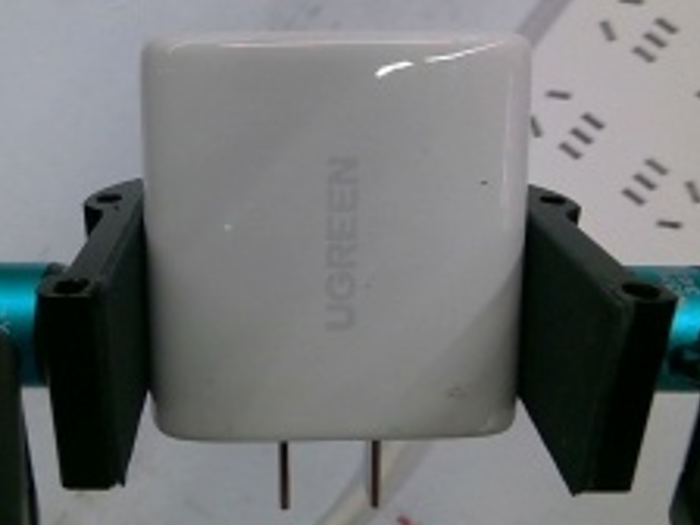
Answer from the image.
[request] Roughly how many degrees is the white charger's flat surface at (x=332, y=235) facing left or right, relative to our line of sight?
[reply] right by 5°
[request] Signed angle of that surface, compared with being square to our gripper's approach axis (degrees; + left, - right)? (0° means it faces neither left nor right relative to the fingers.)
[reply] 1
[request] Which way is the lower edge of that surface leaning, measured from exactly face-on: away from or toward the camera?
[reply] away from the camera
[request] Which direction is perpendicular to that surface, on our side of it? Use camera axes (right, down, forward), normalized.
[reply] (0.11, 0.19, -0.98)
